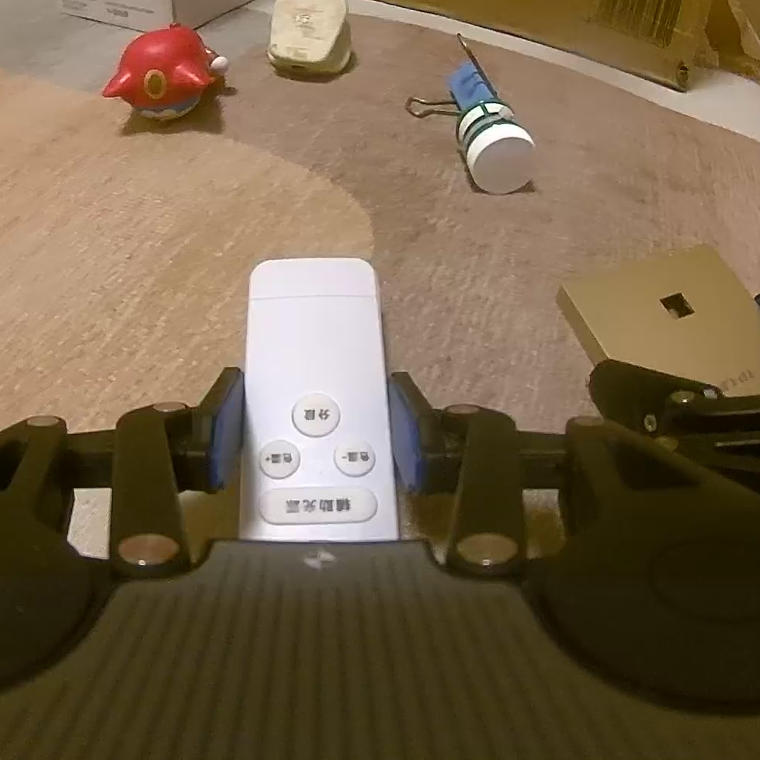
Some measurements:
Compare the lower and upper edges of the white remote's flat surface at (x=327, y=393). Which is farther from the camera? The upper edge.
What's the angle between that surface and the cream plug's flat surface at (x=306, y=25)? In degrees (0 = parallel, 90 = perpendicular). 40°.
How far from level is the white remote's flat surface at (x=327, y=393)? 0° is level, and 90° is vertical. 2°.
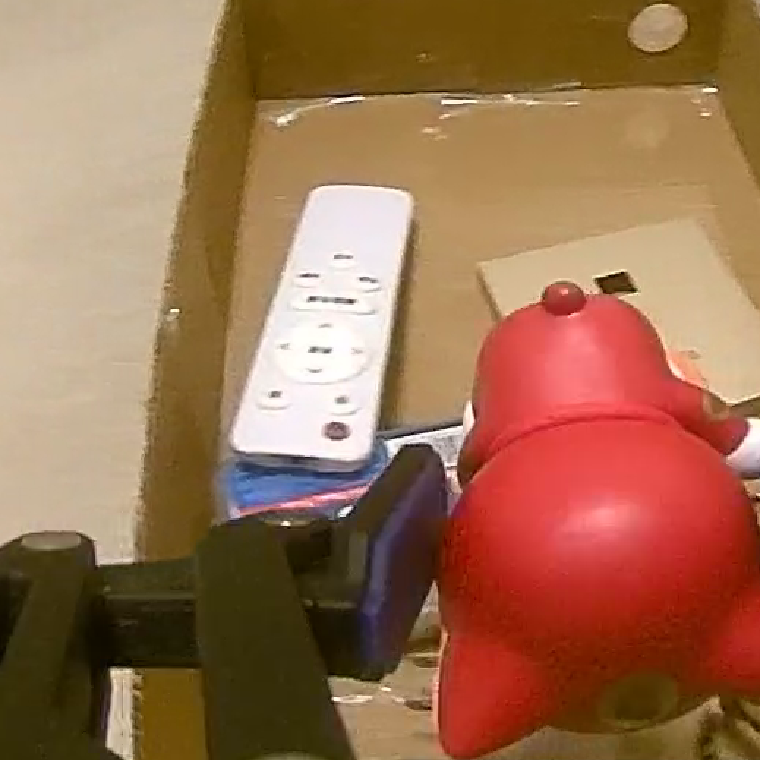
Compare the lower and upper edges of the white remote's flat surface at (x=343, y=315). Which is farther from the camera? The upper edge.
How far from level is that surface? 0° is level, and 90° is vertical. 12°.
